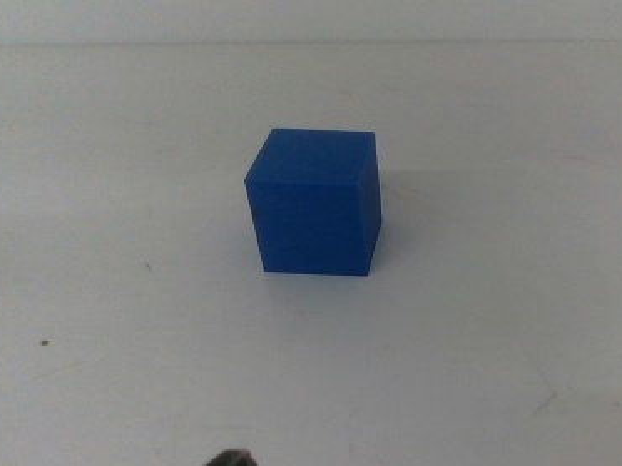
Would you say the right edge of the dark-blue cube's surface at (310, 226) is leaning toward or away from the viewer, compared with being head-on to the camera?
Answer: Toward.
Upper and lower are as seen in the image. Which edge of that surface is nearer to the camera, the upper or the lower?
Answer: Upper.
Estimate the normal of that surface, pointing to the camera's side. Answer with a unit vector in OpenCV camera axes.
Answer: (-0.16, 0.61, -0.78)
